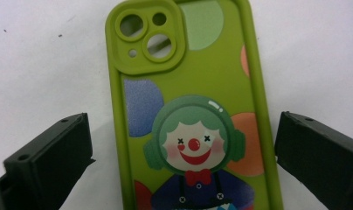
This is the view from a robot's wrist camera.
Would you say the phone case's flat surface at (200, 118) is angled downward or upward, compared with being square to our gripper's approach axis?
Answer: Up.
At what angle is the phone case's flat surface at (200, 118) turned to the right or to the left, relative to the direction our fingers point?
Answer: Left by 5 deg.
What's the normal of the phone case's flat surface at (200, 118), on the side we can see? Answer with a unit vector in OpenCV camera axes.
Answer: x=-0.04, y=-0.07, z=-1.00
